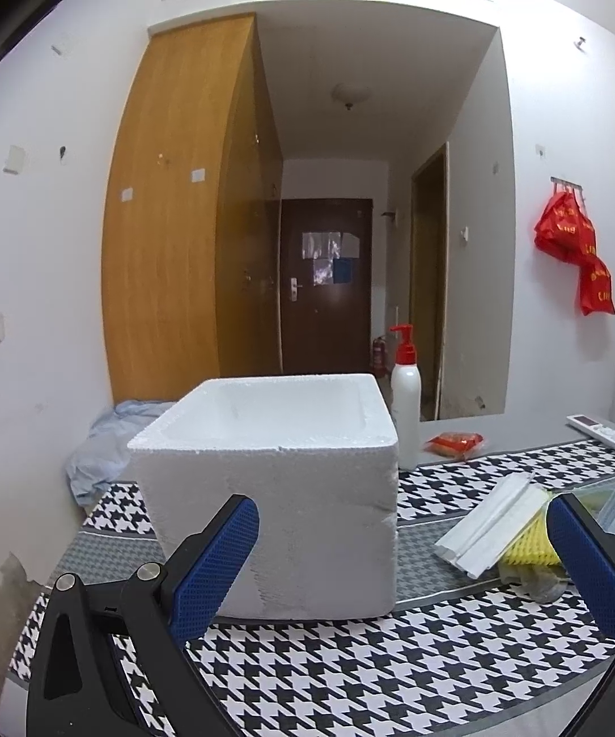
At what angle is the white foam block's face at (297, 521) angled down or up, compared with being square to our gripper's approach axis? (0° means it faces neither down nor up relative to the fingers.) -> 2° down
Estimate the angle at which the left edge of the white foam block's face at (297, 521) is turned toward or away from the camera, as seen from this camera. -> 6° away
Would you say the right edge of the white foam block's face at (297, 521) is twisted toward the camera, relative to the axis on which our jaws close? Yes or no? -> no
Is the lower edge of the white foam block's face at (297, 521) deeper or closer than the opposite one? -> deeper
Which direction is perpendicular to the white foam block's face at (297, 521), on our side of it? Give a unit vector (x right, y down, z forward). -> [-0.08, 0.22, -0.97]
